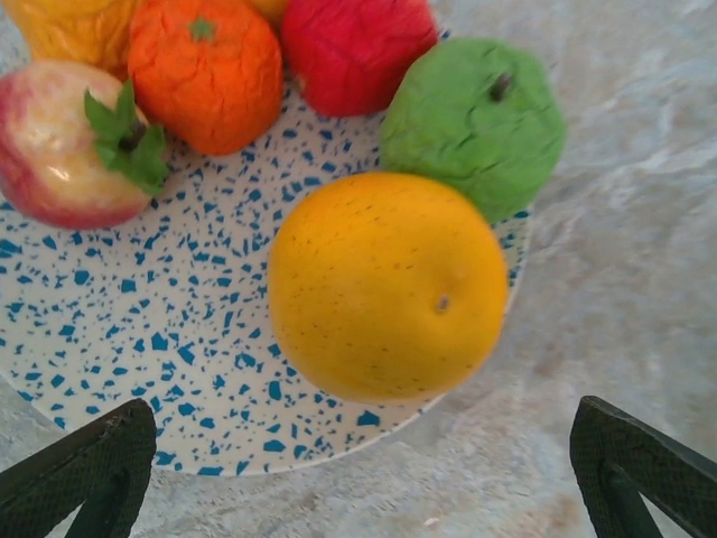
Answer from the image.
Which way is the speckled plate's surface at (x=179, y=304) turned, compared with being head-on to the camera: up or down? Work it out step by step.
Normal (right, down, forward): [0.08, -0.29, -0.95]
Result: Up.
